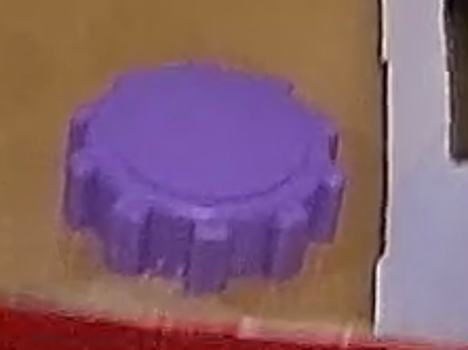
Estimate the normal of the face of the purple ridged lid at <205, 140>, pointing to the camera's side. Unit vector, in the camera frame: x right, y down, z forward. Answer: [0.12, -0.73, -0.68]
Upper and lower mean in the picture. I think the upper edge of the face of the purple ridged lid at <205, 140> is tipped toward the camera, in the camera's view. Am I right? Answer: No.
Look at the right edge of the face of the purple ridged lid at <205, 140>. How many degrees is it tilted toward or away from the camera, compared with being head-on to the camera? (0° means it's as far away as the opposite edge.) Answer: 9° away.
